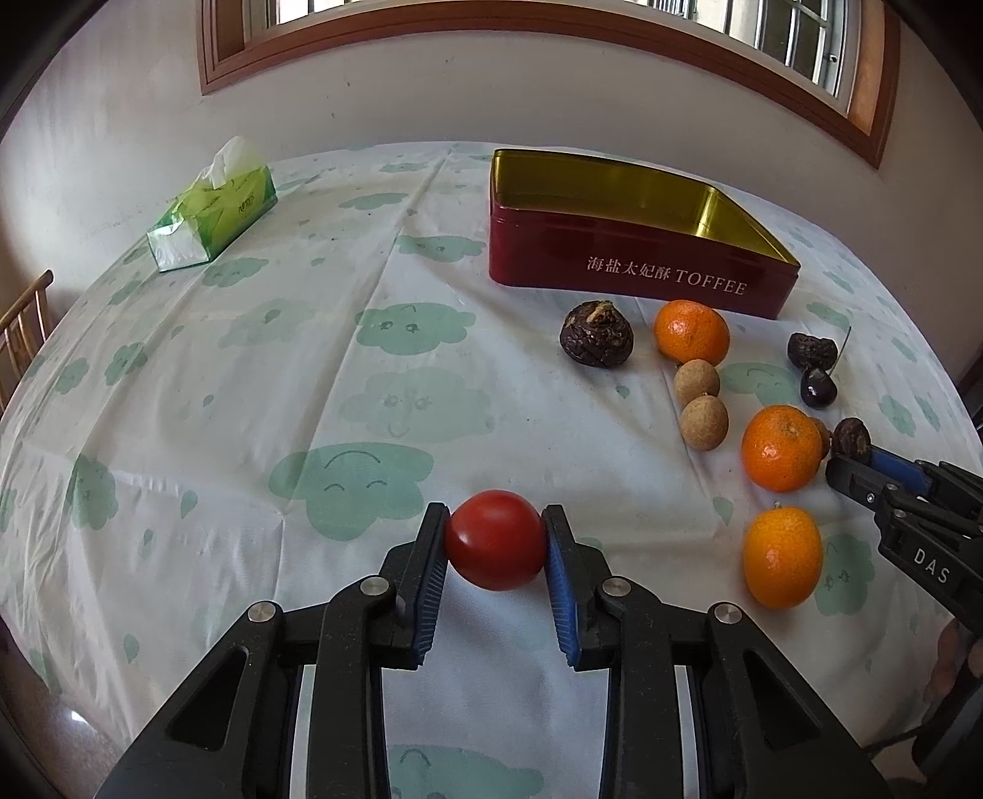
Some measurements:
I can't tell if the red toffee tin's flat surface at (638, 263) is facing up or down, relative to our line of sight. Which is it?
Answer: down
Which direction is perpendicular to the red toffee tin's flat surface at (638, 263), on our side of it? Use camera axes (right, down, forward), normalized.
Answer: (-0.01, 0.74, -0.67)
